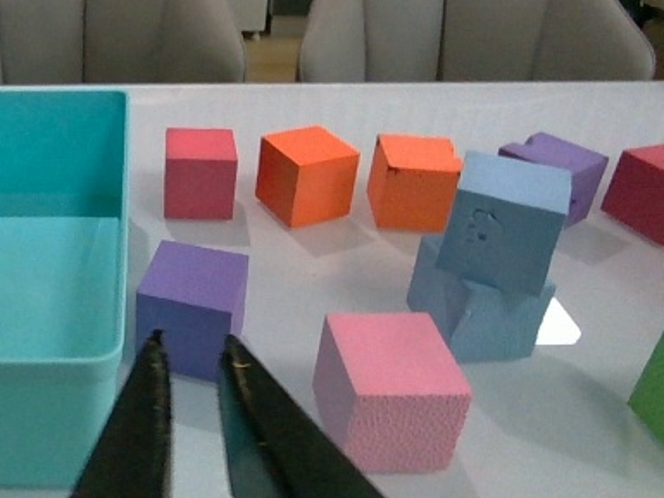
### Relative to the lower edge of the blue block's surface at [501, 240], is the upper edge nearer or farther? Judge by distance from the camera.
Nearer

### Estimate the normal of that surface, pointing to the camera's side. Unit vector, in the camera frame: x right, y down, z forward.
[-0.31, 0.49, -0.81]

